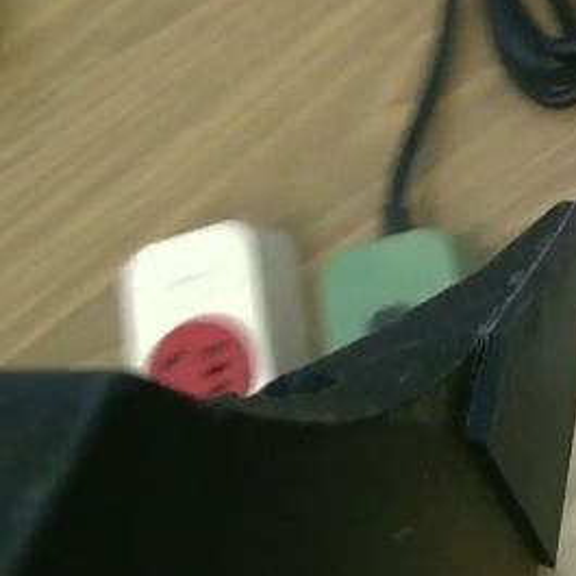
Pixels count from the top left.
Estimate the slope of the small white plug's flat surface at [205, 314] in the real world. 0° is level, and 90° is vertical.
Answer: 2 degrees
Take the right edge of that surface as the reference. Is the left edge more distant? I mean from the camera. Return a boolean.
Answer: true
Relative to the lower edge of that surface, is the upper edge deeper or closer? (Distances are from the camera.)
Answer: deeper
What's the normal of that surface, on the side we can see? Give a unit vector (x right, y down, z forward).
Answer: x=-0.49, y=-0.15, z=-0.86
